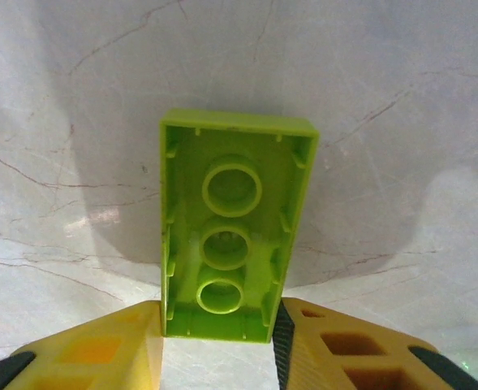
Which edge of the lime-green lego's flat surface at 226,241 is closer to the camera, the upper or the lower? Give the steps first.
Normal (right, down, forward): [0.02, 0.44, -0.90]
Result: upper
